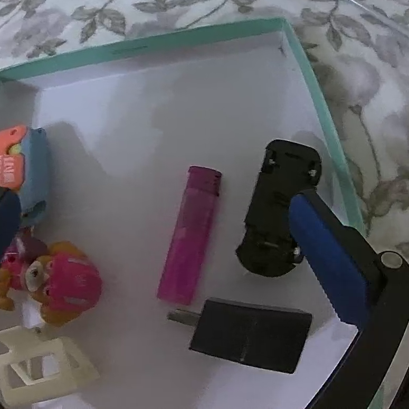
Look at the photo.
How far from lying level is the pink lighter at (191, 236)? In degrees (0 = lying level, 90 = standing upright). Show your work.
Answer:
Ends: upper (210, 168); lower (170, 302)
Axis, lower to upper (right, down, forward): (0.25, -0.95, 0.19)
Up: (-0.03, -0.23, -0.97)
Result: 2 degrees
